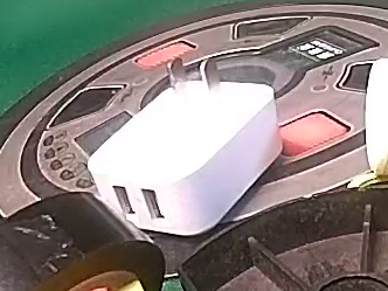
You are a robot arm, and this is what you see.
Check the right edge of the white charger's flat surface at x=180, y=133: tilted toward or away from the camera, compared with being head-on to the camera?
toward the camera

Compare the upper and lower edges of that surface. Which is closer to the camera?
the lower edge

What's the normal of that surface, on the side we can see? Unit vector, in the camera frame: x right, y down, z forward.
x=-0.28, y=-0.83, z=-0.48

